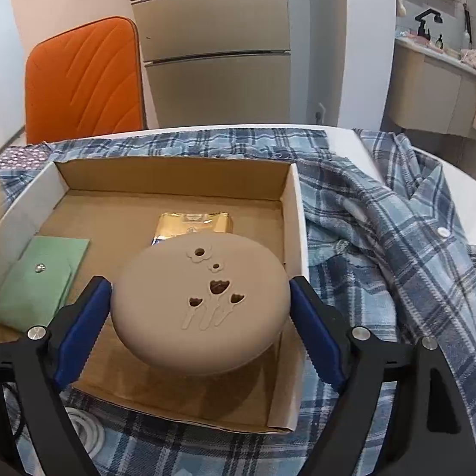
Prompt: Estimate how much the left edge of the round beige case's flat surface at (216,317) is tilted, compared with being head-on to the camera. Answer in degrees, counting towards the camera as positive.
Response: -4

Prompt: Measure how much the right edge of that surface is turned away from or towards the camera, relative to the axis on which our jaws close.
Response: towards the camera by 6 degrees

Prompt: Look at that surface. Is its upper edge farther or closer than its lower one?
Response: farther

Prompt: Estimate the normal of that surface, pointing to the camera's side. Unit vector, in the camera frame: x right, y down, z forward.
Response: [-0.02, -0.79, -0.62]

